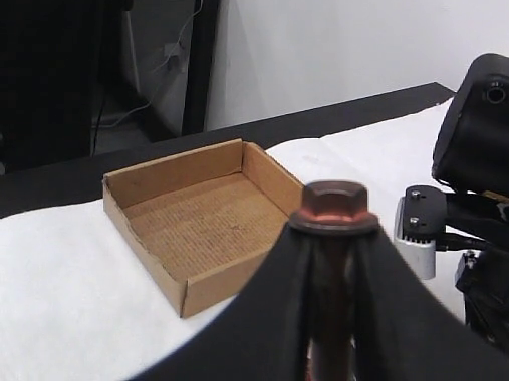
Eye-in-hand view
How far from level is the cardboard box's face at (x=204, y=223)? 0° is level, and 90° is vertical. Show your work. Normal (right, down, forward): [0.13, -0.79, -0.60]
Up: [0.12, -0.80, -0.59]
Result: 1 degree
